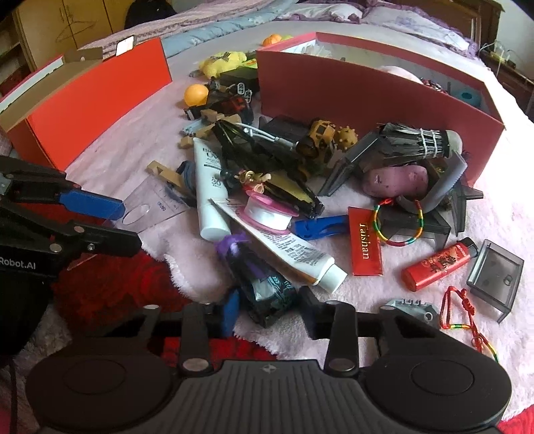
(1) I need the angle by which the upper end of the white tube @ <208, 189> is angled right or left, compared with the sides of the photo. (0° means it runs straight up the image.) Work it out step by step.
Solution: Ends: upper <205, 136>; lower <214, 241>
Result: 5° left
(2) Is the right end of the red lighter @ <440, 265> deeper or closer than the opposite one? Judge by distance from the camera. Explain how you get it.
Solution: Ends: right <475, 243>; left <404, 285>
Axis, left to right (right, down, forward): [0.95, -0.29, 0.13]
Result: deeper
